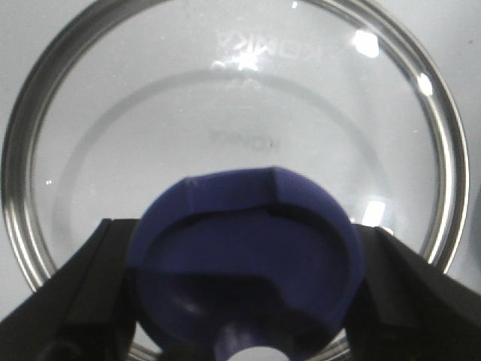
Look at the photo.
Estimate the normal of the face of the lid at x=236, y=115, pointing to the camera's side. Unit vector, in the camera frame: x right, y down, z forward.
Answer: [0.05, 0.21, -0.98]
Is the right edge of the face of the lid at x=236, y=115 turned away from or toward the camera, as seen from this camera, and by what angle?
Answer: 2 degrees away
